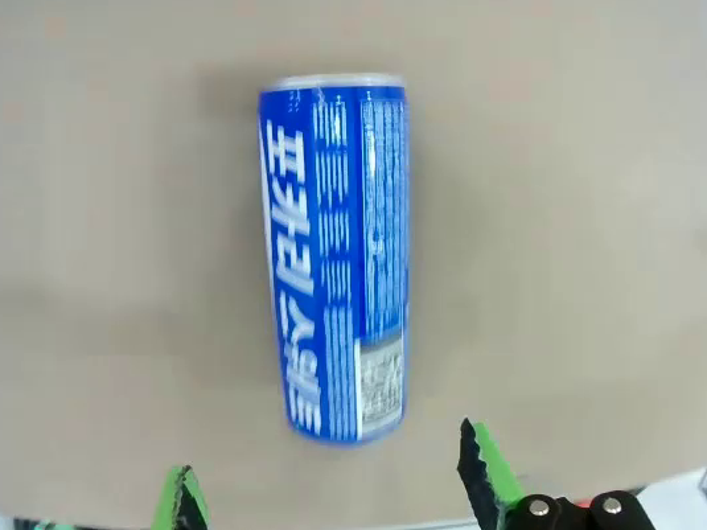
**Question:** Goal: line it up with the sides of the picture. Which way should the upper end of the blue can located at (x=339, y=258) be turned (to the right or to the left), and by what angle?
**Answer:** turn it right by 2 degrees

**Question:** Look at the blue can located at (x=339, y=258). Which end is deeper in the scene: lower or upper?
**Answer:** lower

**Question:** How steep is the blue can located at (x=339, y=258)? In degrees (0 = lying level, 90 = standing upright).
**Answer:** 1 degree

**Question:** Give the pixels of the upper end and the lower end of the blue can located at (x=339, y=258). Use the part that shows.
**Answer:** (x=334, y=75) and (x=345, y=442)

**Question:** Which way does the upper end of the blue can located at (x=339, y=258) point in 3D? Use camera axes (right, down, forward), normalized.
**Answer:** x=-0.02, y=-0.95, z=-0.31

